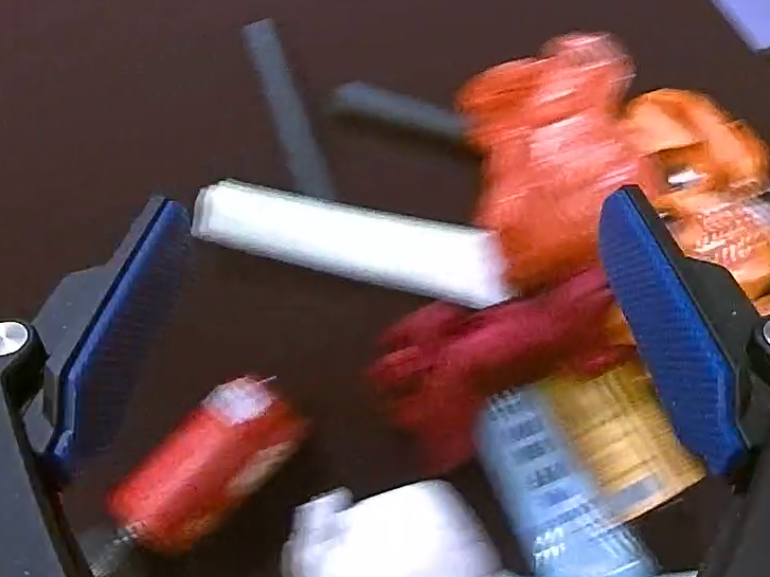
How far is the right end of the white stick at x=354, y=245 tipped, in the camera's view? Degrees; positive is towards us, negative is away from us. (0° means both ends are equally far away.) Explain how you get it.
Ends: right x=514, y=277; left x=195, y=204
Axis, left to right (right, down, forward): [0.97, 0.21, 0.11]
Result: -3
